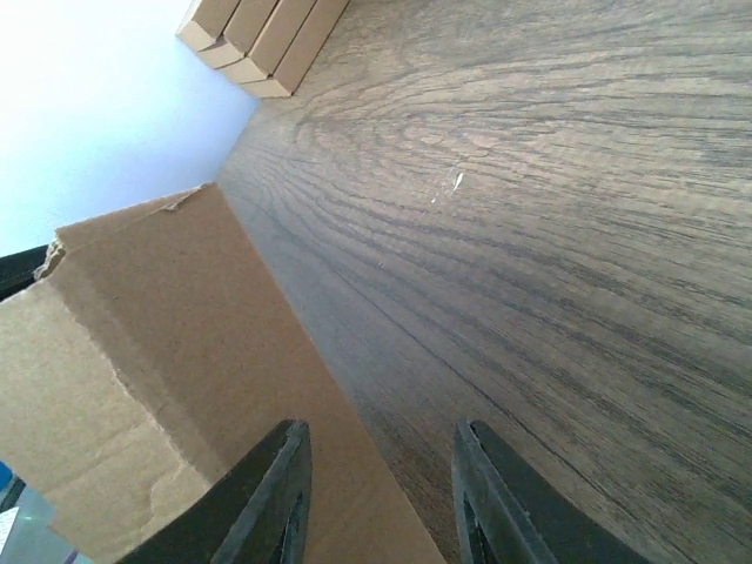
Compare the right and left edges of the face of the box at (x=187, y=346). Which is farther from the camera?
The right edge.
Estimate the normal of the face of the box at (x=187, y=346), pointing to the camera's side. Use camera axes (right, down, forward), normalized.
[0.73, -0.18, -0.66]
